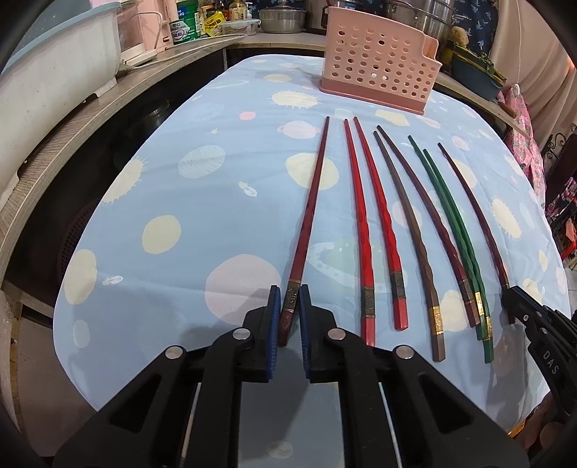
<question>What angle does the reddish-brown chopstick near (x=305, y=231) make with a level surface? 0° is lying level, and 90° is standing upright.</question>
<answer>0 degrees</answer>
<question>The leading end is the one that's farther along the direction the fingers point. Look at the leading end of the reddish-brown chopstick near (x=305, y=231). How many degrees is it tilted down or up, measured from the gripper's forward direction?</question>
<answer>44 degrees up</answer>
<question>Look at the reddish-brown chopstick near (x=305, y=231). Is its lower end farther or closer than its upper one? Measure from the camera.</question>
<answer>Closer</answer>
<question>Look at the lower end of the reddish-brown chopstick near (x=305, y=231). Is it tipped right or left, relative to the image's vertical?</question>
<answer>Left</answer>
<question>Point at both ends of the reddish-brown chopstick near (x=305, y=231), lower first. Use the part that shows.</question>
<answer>(x=279, y=346) and (x=328, y=116)</answer>
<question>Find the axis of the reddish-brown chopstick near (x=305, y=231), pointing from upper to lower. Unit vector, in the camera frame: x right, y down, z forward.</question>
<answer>x=-0.22, y=0.84, z=-0.50</answer>
